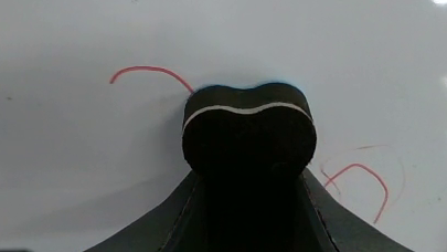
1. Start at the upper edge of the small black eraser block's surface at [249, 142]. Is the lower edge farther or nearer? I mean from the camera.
farther
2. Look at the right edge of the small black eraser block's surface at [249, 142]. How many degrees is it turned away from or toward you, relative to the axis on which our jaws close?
away by 4 degrees
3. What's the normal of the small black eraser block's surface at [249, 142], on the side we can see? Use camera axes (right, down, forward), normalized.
[-0.01, 0.32, -0.95]
